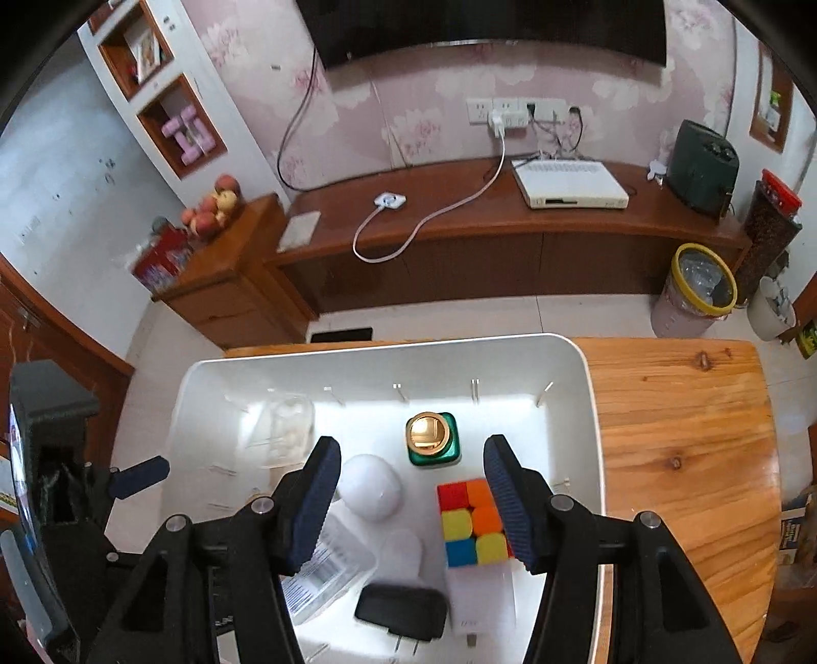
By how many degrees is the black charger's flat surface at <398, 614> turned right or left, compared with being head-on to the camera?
14° left
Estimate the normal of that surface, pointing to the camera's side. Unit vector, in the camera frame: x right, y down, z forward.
[-0.20, -0.57, -0.80]
